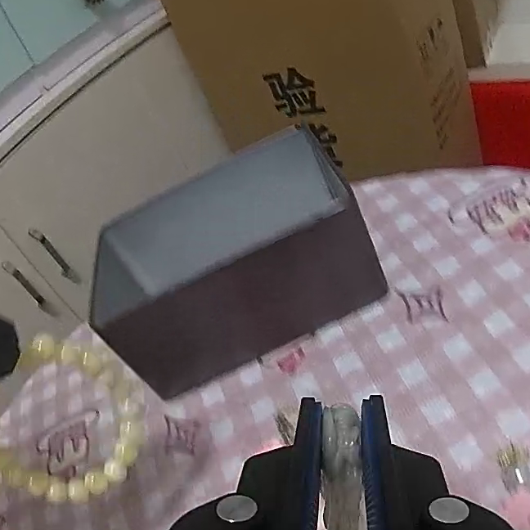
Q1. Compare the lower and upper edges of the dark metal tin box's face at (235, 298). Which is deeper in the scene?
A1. The lower edge

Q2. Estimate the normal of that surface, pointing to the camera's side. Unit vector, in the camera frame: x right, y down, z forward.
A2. x=0.19, y=0.58, z=-0.79

